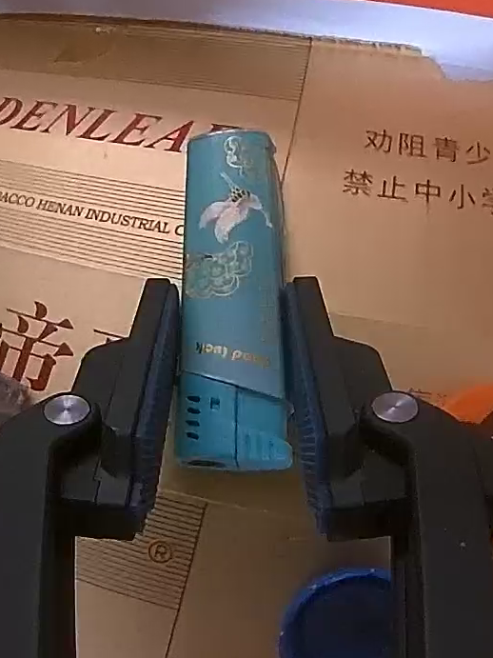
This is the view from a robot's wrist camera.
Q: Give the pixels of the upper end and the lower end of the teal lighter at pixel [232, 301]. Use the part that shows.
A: [232, 129] and [232, 471]
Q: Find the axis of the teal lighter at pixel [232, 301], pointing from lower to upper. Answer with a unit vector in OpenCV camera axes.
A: x=-0.01, y=-0.92, z=0.38
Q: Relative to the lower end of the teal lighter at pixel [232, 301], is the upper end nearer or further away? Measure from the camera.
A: further away
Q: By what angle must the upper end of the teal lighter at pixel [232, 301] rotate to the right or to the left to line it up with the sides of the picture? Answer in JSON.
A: {"turn": "none", "degrees": 0}
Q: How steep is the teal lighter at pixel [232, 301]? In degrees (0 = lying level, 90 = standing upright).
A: 4°
